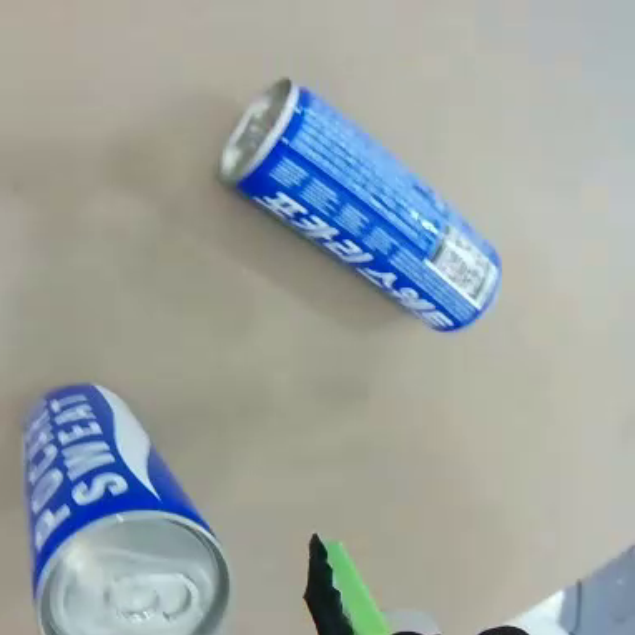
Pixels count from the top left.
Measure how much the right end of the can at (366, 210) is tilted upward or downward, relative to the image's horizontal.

Down by 39°

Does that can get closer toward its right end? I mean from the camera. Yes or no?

No

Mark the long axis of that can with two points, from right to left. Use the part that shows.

(482, 313) and (241, 118)

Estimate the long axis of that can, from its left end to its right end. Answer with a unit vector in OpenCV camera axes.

[0.73, 0.50, 0.47]

